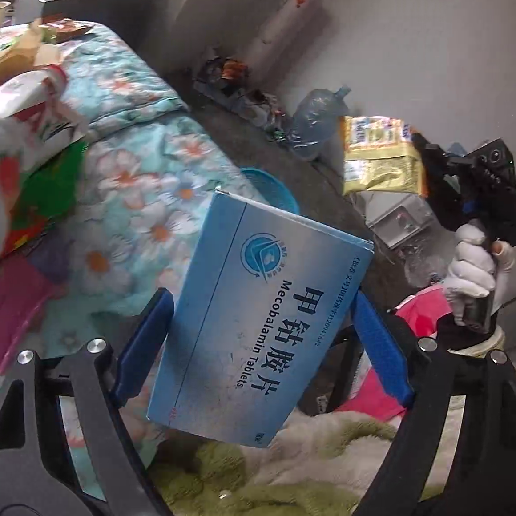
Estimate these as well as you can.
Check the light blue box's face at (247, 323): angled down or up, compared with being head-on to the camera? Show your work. Normal (right, down, forward): [0.05, 0.20, -0.98]
Result: down
